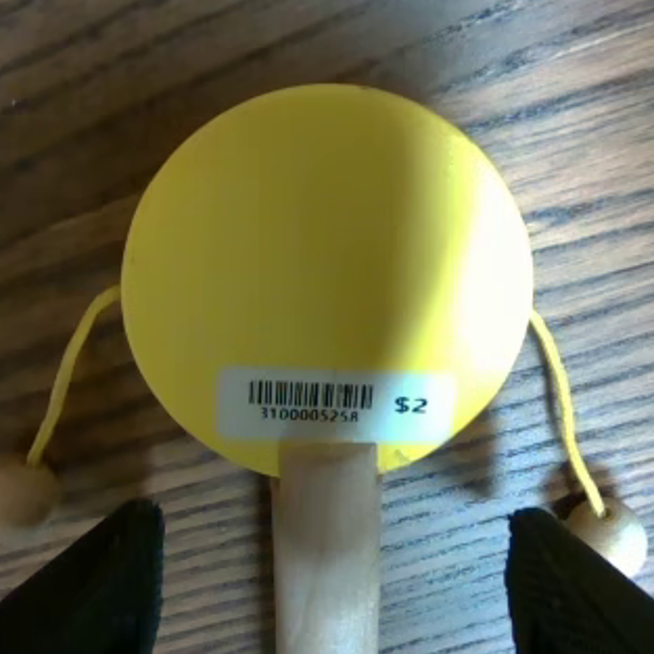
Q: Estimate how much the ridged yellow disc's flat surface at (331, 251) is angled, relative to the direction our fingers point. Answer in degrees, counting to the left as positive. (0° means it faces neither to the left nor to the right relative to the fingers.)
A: -1
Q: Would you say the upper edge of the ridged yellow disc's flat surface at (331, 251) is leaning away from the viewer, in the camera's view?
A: no
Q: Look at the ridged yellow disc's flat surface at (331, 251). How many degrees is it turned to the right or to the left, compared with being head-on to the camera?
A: 0 degrees
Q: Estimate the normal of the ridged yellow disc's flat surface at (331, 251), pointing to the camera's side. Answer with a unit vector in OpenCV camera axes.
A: (0.00, 0.32, -0.95)
